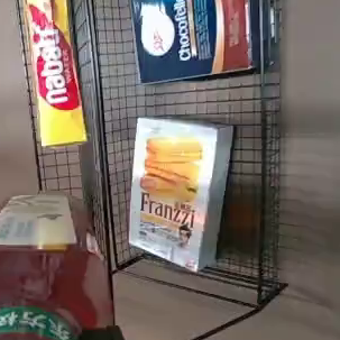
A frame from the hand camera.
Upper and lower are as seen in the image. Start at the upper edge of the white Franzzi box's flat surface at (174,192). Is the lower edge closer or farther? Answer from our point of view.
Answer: Farther
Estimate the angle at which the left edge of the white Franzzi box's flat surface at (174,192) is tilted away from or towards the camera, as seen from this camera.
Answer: 33° away from the camera
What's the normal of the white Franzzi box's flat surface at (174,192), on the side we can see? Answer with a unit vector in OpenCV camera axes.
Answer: x=-0.53, y=0.15, z=-0.83
